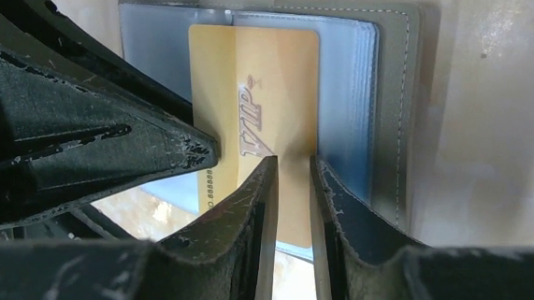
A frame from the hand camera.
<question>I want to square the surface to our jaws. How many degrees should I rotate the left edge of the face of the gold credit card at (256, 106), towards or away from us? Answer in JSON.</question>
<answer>{"turn": "towards", "degrees": 23}</answer>
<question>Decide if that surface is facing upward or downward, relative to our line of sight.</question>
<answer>down</answer>
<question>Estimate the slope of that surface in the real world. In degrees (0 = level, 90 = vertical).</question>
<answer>12°</answer>
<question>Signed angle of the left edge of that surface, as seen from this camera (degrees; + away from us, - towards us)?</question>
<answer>30</answer>
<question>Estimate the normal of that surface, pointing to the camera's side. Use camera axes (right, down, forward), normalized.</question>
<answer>[-0.46, 0.33, -0.82]</answer>
